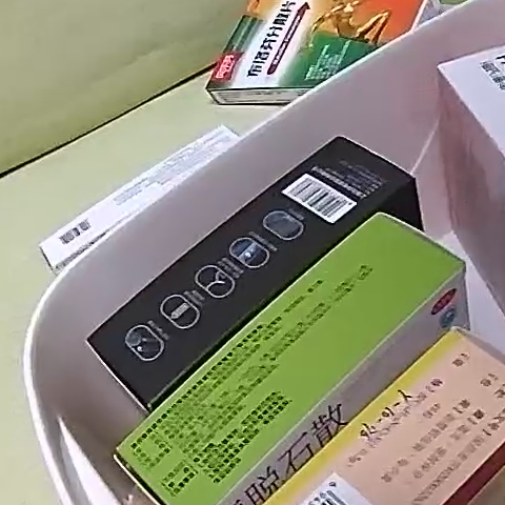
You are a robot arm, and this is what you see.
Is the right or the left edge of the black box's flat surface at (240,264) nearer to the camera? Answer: right
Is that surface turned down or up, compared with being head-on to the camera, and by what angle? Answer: 42 degrees up
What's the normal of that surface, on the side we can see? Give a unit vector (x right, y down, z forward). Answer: x=-0.28, y=-0.65, z=-0.71
